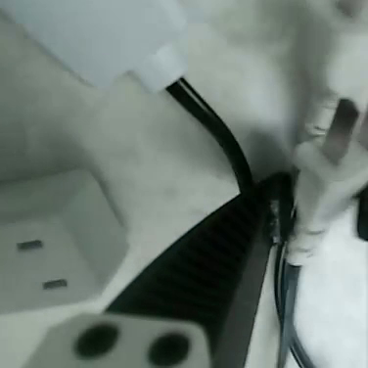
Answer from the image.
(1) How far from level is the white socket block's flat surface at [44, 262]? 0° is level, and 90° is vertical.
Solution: 2°
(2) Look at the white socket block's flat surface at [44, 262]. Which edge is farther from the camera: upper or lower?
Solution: the lower edge
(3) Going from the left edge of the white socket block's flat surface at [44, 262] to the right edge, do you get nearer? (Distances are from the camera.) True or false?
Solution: true
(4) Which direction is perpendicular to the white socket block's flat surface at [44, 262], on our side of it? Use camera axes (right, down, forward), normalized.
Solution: x=-0.23, y=0.49, z=-0.84
